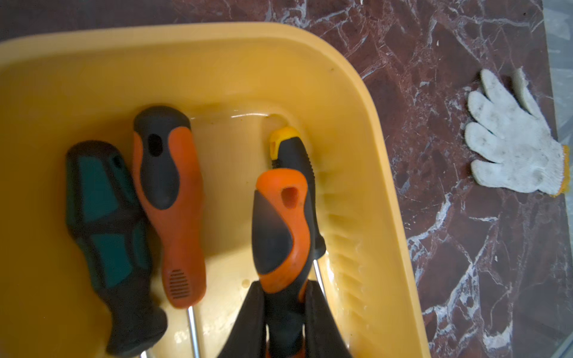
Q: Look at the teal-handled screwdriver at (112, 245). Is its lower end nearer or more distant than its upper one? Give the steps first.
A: Ends: lower (142, 352); upper (84, 141)
Axis, upper to lower (right, down, forward): (0.16, 0.98, 0.14)
Result: More distant
